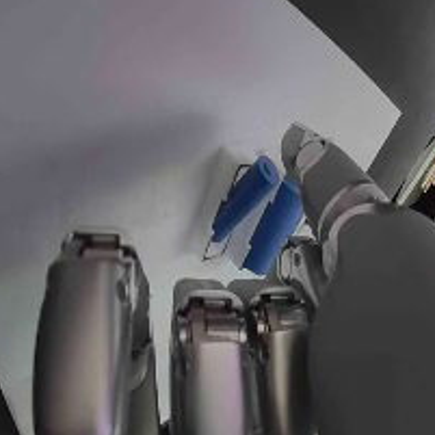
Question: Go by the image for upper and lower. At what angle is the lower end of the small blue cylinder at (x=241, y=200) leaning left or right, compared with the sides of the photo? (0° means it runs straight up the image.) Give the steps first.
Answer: Ends: lower (x=211, y=238); upper (x=271, y=162)
Result: 39° left

